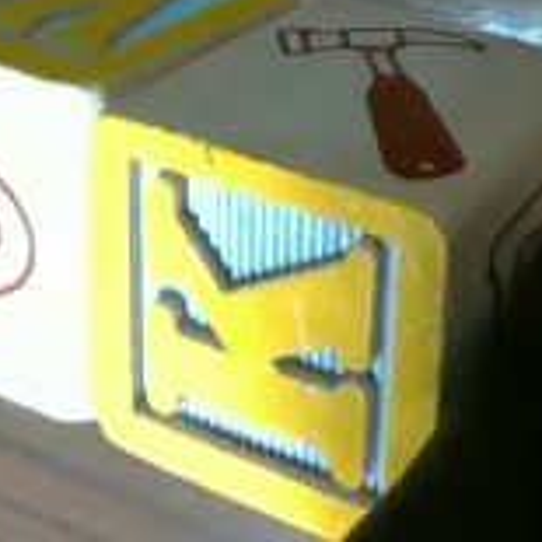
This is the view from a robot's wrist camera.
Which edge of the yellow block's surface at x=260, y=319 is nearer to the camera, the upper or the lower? upper
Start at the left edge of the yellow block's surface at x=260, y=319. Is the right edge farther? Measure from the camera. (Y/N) N
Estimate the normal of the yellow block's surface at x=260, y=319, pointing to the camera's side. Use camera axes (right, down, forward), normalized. (-0.54, 0.41, -0.73)
